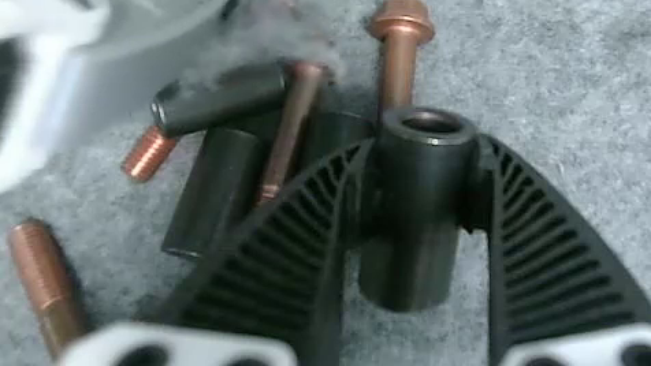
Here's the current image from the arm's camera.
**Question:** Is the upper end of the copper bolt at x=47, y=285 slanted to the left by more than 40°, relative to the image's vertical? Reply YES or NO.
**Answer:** NO

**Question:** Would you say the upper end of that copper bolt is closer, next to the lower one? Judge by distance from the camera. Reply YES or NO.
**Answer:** NO

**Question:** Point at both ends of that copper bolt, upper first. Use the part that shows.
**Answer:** x=23, y=221 and x=73, y=350

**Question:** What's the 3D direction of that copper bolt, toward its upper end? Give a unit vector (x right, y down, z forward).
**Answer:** [-0.53, -0.74, 0.43]

